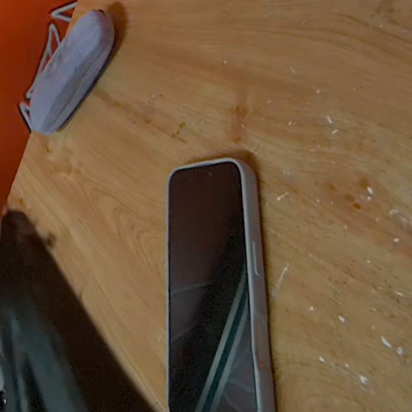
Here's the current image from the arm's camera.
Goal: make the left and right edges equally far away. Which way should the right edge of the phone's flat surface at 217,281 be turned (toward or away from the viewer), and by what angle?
Turn it away from the viewer by 48°.
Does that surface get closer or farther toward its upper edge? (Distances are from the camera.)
Farther.
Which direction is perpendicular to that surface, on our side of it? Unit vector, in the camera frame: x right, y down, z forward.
x=-0.74, y=-0.20, z=-0.65
